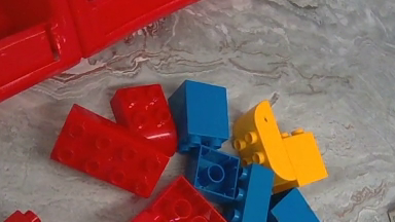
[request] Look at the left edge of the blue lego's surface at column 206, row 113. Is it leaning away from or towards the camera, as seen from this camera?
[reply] Towards.
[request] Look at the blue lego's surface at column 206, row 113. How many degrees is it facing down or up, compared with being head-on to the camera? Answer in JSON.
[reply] {"direction": "up", "degrees": 25}
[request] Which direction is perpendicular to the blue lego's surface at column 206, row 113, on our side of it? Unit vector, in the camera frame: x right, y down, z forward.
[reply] x=0.43, y=-0.39, z=-0.82
